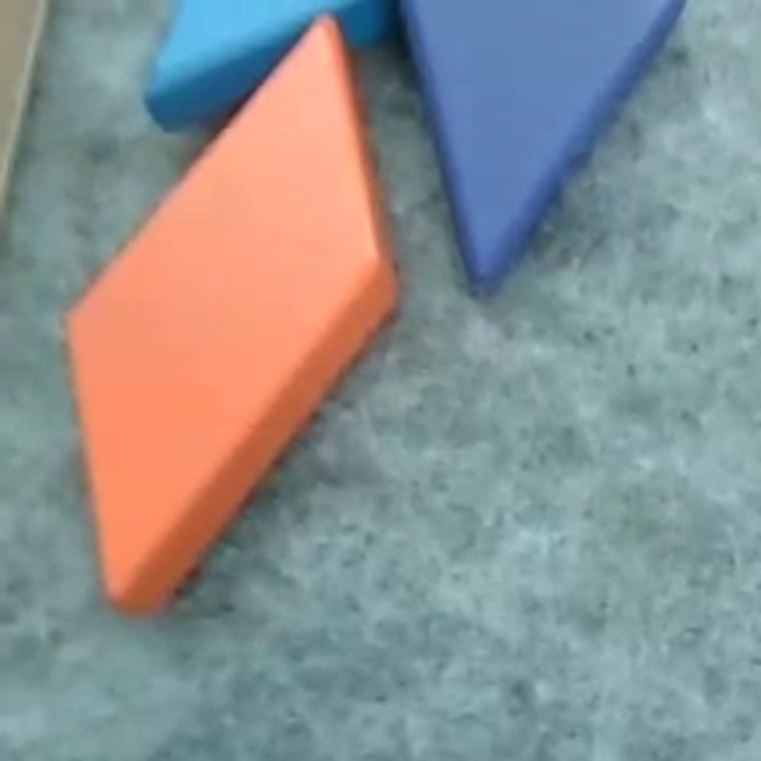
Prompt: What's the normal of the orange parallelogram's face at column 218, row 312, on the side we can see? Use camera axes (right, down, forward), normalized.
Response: [-0.29, -0.39, -0.87]

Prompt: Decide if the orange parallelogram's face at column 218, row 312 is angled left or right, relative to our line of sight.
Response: left

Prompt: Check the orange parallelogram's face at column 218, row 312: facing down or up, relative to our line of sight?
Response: up

